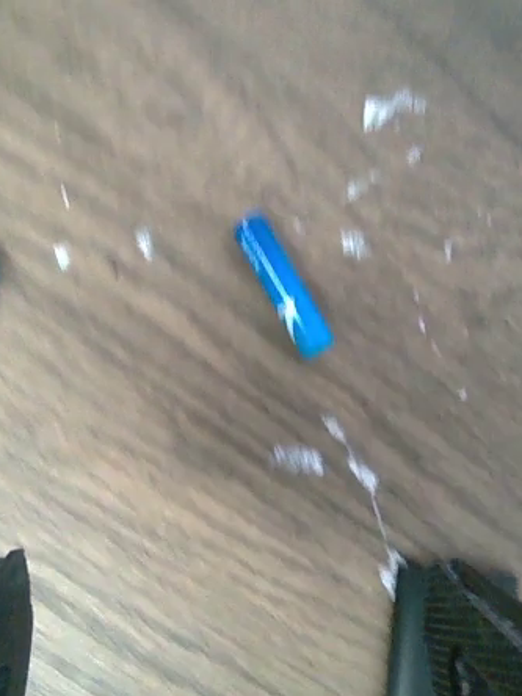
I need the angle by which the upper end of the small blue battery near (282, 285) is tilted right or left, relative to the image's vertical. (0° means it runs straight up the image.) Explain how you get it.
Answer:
Ends: upper (245, 217); lower (319, 353)
Result: 29 deg left
